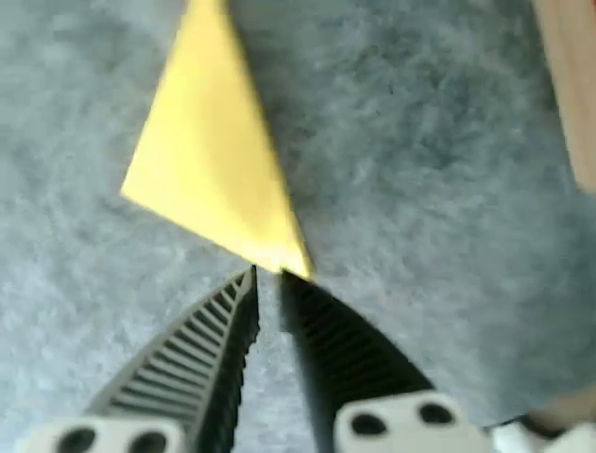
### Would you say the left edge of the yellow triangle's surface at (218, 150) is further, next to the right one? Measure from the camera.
yes

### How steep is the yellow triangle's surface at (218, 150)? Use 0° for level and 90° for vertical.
1 deg

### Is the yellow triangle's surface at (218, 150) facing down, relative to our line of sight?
yes

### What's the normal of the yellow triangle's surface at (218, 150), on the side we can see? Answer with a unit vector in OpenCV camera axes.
x=-0.08, y=0.42, z=-0.90

